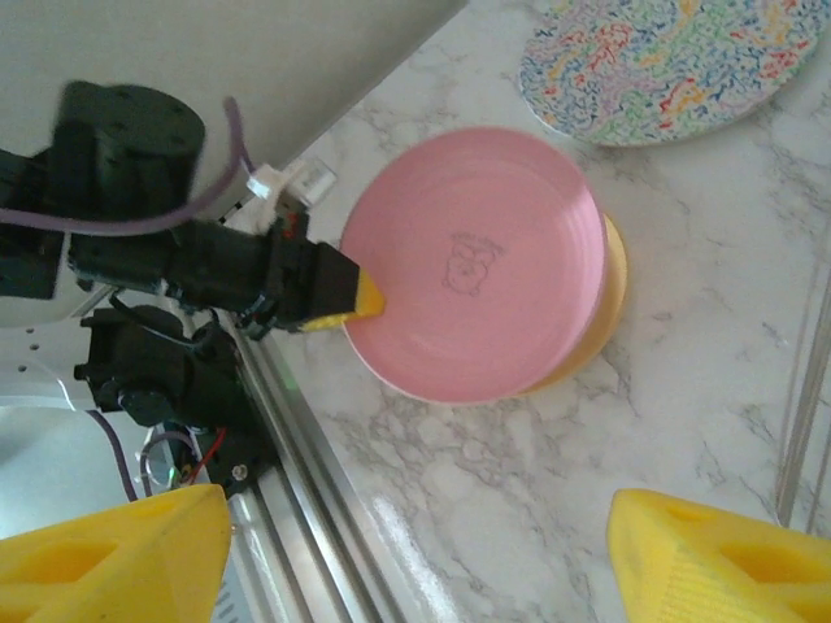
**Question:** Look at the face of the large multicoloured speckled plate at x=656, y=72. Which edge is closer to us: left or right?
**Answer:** right

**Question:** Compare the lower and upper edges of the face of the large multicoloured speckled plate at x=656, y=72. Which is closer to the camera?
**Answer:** lower

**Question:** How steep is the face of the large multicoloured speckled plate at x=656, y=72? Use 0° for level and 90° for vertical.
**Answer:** 0 degrees

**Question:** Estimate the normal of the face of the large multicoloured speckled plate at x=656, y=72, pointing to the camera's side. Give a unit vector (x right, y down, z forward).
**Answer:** x=-0.42, y=-0.42, z=-0.80

